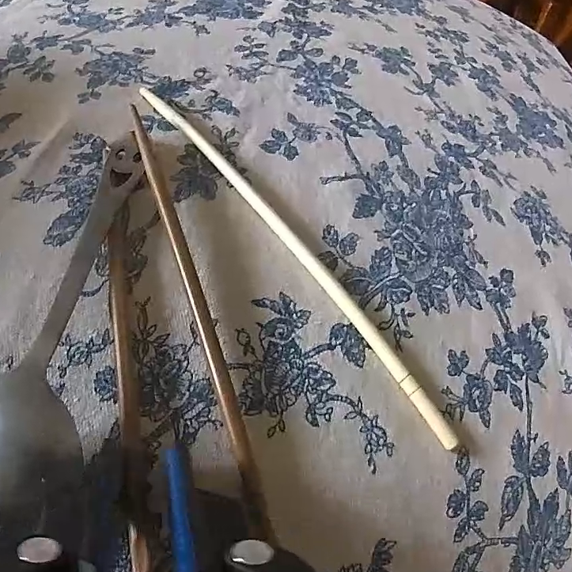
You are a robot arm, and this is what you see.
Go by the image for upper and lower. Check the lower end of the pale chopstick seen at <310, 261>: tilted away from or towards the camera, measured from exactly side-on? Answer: towards the camera
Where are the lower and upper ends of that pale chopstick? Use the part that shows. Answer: <455, 453> and <142, 87>
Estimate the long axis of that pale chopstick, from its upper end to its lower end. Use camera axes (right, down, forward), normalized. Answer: (0.61, 0.74, -0.30)
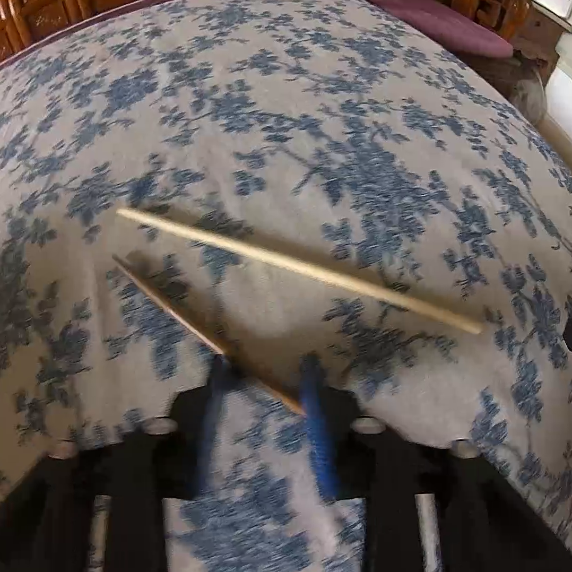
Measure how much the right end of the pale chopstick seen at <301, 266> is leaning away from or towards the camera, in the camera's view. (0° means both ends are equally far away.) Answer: 4 deg towards the camera
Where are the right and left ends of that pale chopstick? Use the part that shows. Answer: <482, 329> and <116, 210>
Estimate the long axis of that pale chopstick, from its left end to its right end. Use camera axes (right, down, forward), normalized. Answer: (0.95, 0.31, -0.07)
